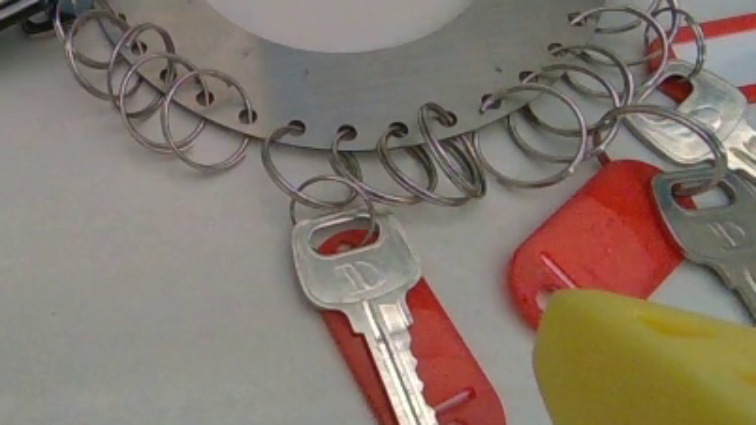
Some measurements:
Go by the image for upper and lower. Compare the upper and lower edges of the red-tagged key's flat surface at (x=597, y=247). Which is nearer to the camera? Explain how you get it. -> Normal (right, down, forward): (0.24, -0.36, -0.90)
Result: Lower
